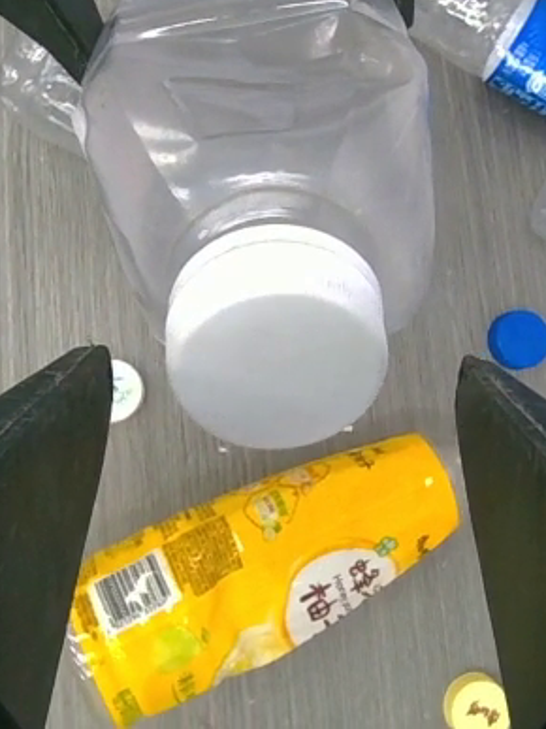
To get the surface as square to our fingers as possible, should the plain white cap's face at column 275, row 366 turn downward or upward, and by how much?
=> Turn it 19 degrees down.
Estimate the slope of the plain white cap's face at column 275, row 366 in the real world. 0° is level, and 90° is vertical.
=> 41 degrees.
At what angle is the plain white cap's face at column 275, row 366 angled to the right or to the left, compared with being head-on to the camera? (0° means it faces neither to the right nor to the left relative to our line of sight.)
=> 3 degrees right.
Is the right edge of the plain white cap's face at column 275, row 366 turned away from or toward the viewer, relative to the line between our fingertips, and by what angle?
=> 3 degrees away.
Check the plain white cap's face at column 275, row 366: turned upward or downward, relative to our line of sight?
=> Down.
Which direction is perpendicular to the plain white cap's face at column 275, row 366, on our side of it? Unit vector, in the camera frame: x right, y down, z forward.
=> [0.03, 0.61, -0.79]
